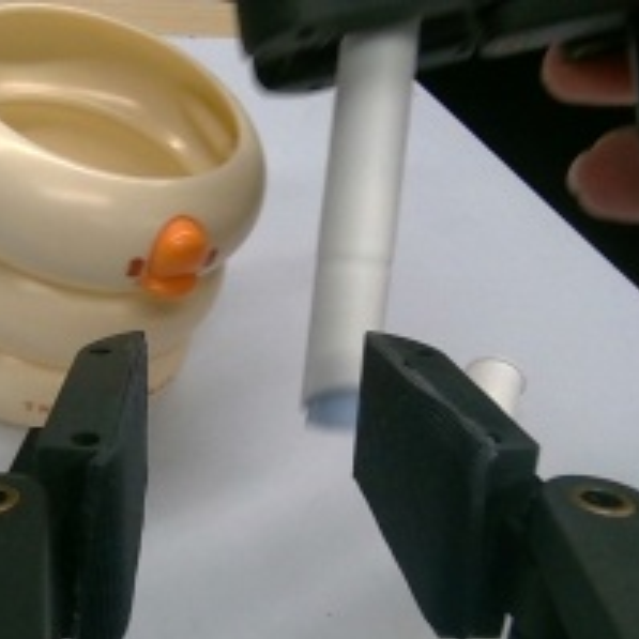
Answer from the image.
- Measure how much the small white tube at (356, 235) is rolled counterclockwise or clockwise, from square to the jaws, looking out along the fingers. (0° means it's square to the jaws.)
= clockwise by 8°
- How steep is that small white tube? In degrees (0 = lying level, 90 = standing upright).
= 44°
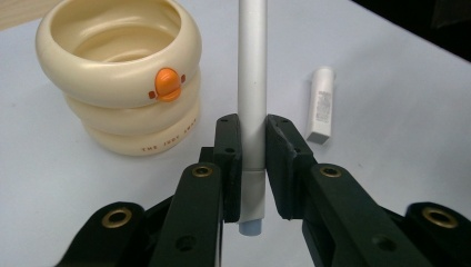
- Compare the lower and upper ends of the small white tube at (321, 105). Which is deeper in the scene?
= the upper end
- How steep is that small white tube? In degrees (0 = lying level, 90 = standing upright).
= 3°
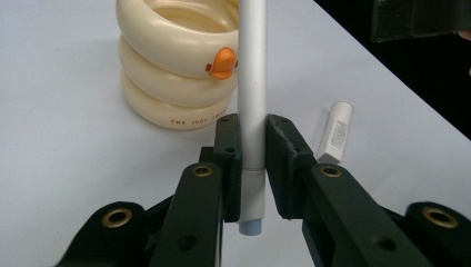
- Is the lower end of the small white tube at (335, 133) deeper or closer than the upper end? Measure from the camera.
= closer
